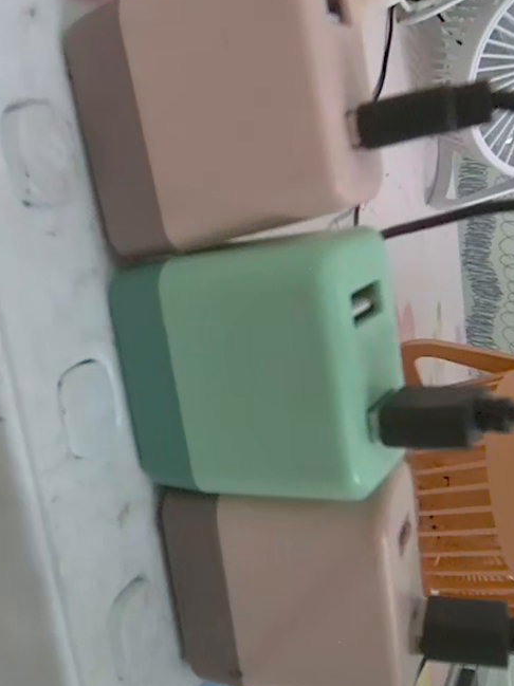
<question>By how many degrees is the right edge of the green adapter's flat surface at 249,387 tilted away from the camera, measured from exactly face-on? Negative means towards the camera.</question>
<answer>-27</answer>
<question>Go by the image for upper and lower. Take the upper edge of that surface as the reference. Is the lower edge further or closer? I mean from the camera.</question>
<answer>further</answer>
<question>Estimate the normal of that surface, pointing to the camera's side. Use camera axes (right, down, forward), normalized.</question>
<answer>x=-0.43, y=0.26, z=-0.86</answer>
